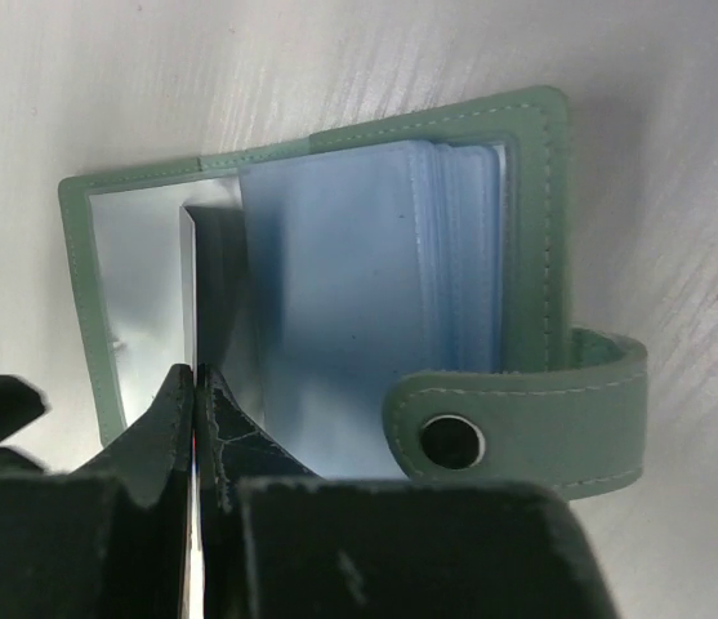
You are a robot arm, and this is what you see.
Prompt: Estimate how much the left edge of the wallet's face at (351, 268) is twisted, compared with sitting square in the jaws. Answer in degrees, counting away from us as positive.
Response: 35

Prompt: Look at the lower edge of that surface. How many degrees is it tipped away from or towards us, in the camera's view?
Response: 9 deg away.

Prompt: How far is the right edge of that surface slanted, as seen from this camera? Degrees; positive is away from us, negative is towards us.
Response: -21

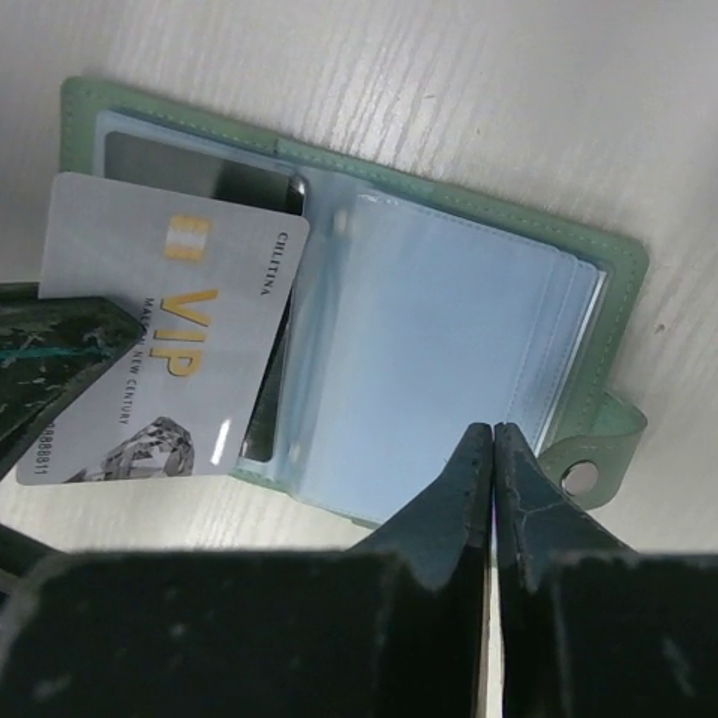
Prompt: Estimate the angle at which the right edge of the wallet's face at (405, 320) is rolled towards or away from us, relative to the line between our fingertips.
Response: 7 deg towards.

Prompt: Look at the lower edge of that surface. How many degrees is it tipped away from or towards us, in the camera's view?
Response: 15 deg away.

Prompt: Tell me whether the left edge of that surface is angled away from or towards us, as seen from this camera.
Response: Away.

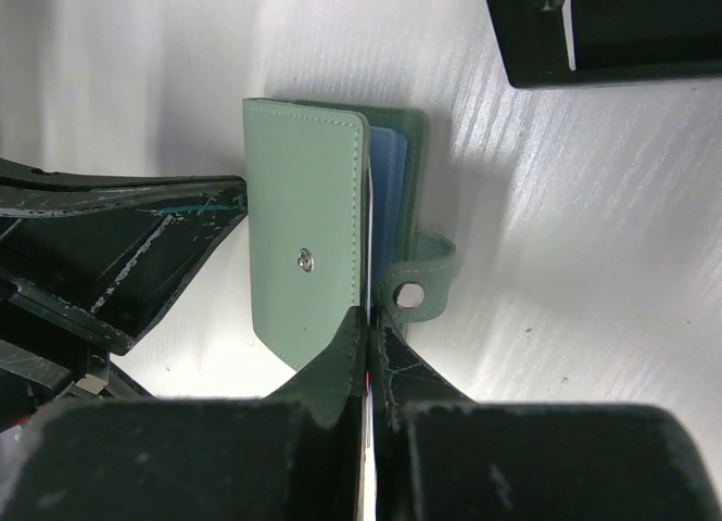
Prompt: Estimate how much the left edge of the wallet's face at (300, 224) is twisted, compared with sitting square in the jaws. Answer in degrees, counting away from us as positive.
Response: 46

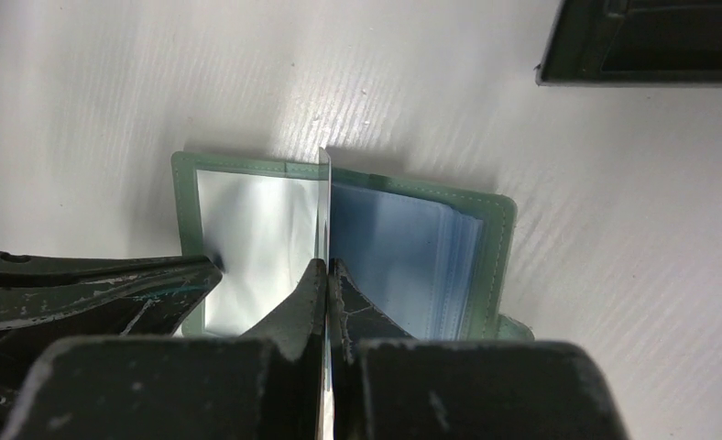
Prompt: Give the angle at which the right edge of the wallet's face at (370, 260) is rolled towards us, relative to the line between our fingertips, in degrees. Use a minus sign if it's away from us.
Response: 17

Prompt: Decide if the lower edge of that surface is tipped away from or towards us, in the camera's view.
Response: Away.

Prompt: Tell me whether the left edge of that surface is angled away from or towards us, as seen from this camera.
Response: Away.

